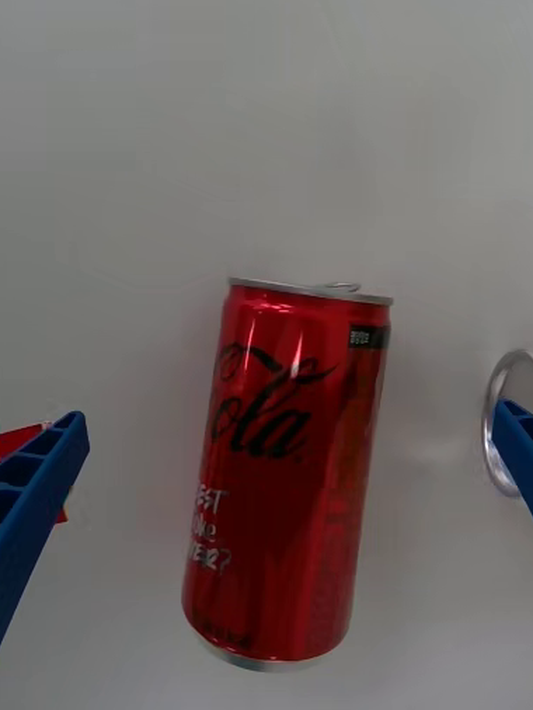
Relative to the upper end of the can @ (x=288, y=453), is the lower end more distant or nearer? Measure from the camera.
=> more distant
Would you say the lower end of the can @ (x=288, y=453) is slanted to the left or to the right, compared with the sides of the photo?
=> left
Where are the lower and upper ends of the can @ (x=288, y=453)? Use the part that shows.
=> (x=253, y=668) and (x=316, y=277)
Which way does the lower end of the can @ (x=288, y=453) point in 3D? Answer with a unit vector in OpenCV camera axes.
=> x=-0.16, y=0.98, z=0.13
